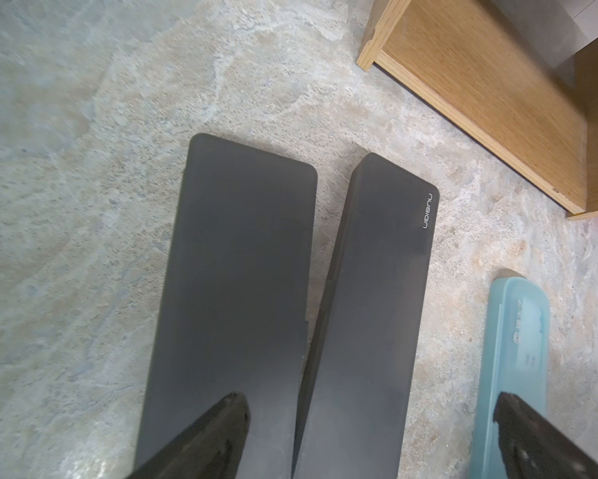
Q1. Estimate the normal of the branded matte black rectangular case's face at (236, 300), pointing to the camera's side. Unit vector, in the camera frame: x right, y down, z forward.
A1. [0.18, -0.14, -0.97]

